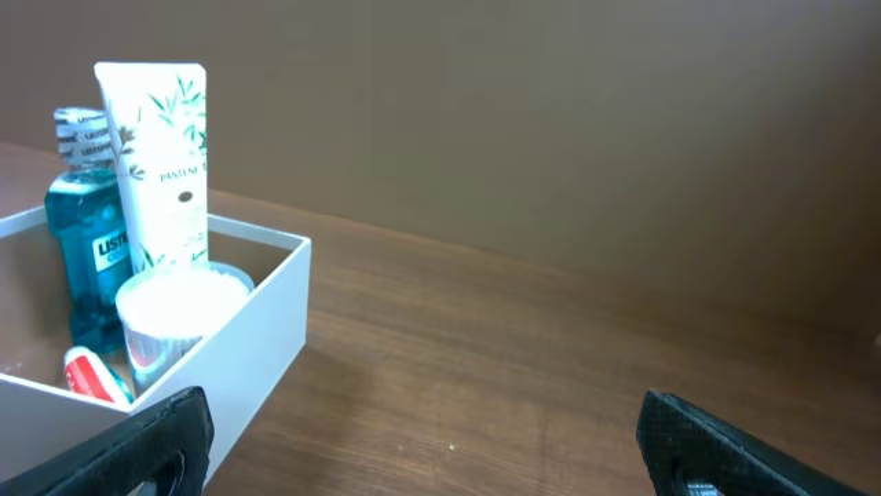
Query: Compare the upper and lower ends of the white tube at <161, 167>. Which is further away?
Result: lower
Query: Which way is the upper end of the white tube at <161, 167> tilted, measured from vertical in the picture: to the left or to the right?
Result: left
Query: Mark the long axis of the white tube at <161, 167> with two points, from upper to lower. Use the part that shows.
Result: <146, 59> and <175, 267>
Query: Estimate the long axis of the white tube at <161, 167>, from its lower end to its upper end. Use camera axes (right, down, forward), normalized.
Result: (0.09, -0.92, -0.38)
